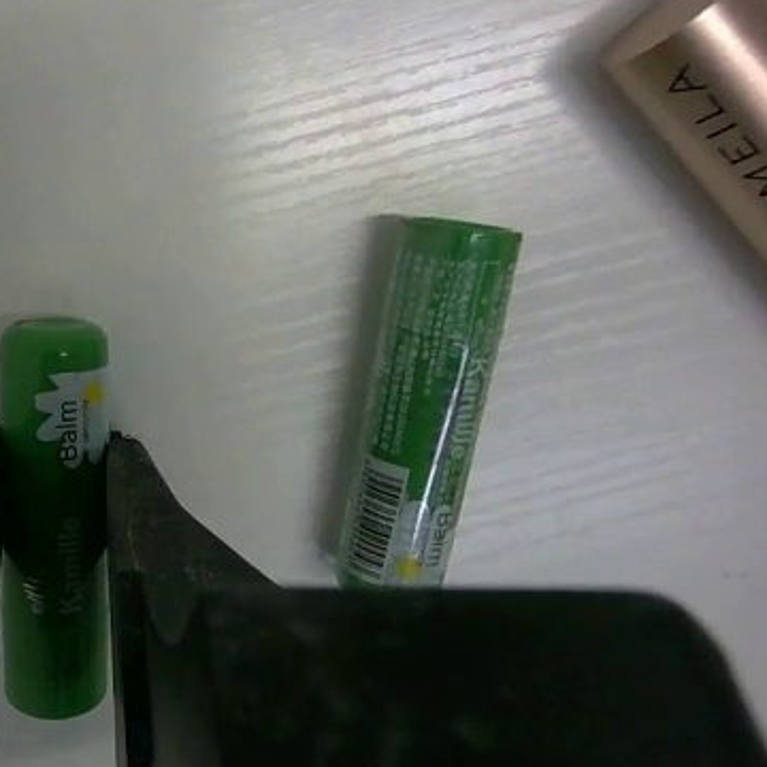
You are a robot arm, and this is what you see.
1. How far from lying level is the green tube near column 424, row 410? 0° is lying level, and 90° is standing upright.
0°
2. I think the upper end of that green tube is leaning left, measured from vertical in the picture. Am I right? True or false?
false
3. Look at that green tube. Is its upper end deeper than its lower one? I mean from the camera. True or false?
false
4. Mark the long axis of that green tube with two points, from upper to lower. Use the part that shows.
column 464, row 222 and column 382, row 597
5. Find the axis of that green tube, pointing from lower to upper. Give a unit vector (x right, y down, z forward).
x=0.19, y=-0.95, z=-0.23
